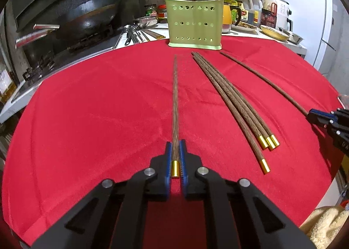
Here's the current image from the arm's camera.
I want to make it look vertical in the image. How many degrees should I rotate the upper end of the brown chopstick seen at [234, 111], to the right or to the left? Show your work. Ends: upper [192, 54]; lower [267, 173]
Result: Turn it 32° right.
